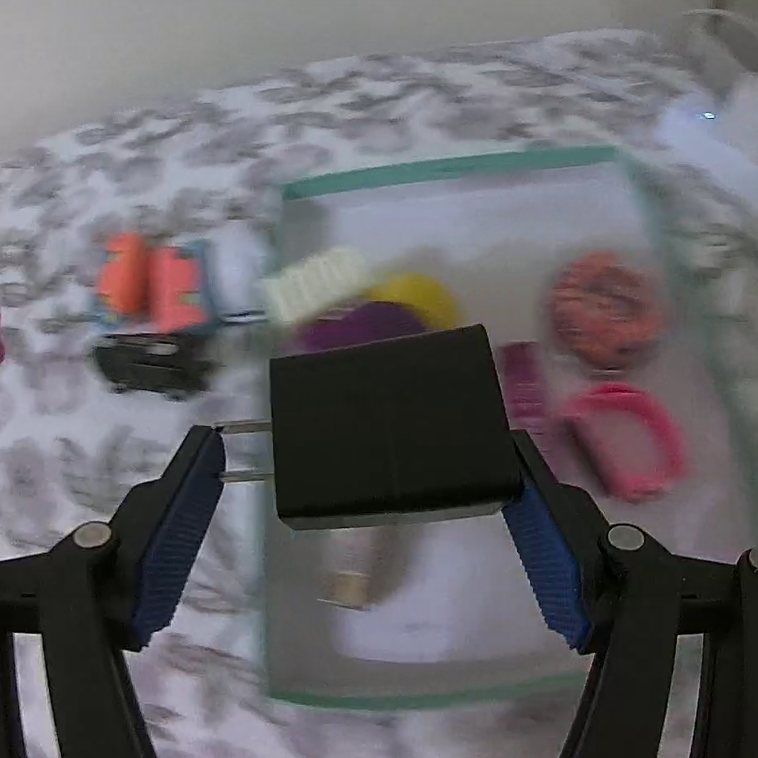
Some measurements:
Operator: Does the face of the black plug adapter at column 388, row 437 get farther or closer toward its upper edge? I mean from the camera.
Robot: farther
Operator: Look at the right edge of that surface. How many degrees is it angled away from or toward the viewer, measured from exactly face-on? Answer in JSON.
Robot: {"direction": "toward", "degrees": 5}
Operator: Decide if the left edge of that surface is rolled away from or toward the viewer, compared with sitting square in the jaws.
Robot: away
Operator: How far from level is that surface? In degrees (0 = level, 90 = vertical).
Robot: 4°
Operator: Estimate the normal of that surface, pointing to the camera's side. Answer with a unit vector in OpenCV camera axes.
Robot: (-0.10, -0.37, -0.92)
